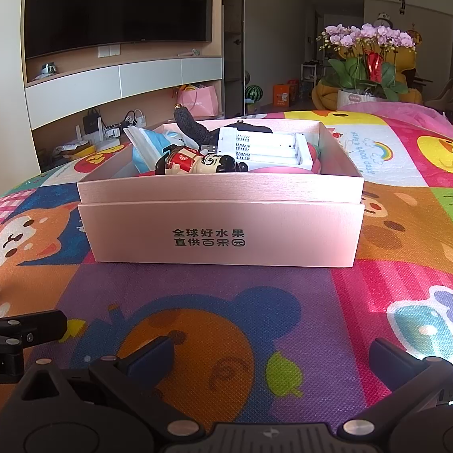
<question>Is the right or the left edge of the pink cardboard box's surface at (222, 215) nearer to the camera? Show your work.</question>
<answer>Normal (right, down, forward): (-0.13, 0.48, -0.87)
Result: Right</answer>
